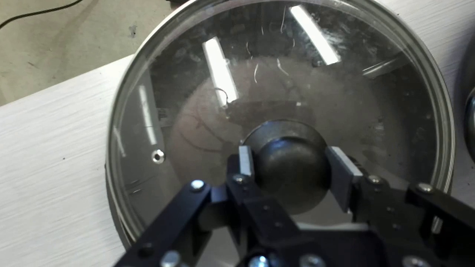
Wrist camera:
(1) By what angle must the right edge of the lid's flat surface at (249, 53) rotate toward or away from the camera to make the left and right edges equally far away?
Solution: Turn it 3 deg toward the camera
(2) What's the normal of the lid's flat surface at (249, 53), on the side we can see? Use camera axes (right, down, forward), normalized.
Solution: [0.01, 0.13, -0.99]
